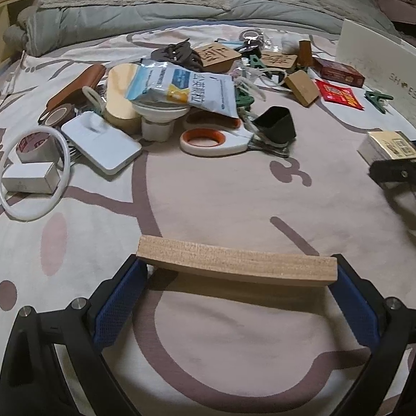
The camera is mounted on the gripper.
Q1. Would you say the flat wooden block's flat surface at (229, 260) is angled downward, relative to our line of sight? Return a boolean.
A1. False

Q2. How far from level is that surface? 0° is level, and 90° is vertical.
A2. 8°

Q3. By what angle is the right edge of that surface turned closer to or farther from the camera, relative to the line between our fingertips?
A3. 0°

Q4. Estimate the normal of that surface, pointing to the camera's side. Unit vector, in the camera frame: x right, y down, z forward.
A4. [-0.09, -0.45, -0.89]

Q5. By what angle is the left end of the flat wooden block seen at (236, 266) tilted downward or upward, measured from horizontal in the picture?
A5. 7° upward

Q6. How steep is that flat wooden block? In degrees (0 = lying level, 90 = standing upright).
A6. 3°

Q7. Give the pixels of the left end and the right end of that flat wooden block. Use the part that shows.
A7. (137, 248) and (336, 274)

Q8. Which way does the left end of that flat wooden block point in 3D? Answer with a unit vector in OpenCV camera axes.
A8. [-0.98, -0.13, 0.16]

